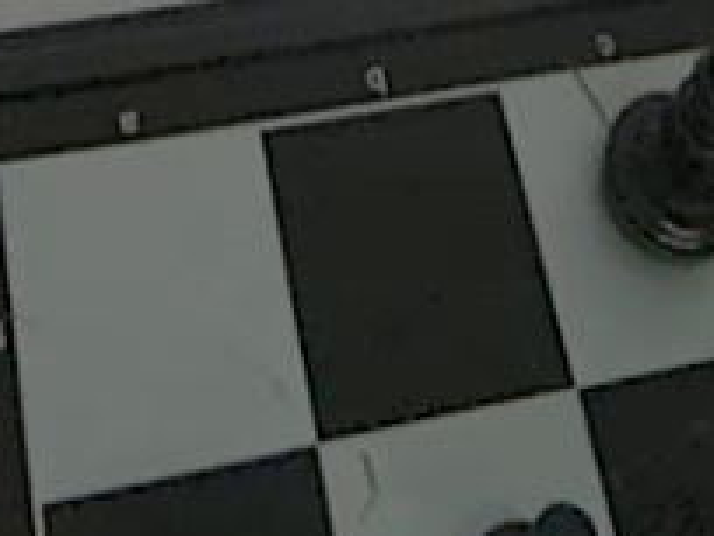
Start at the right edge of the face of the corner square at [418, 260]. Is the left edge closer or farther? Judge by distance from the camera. closer
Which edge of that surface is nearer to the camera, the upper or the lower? the lower edge
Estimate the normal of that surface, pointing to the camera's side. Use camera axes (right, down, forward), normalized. [0.24, -0.37, -0.90]
